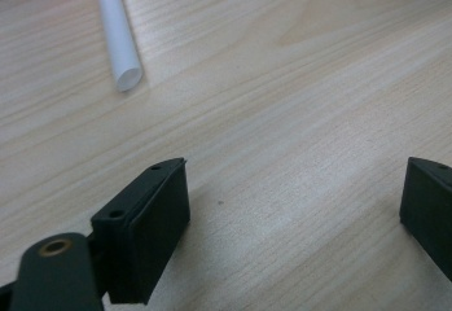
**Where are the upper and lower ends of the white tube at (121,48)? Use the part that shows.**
(109,0) and (131,90)

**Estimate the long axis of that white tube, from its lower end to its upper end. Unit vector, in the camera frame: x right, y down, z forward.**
[-0.32, -0.81, 0.50]

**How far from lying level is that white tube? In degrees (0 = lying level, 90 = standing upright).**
0°.

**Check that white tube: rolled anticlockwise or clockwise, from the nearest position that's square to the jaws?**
Anticlockwise.

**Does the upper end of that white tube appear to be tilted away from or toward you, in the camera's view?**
Away from me.

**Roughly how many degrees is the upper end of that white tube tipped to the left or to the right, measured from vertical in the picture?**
13° to the left.

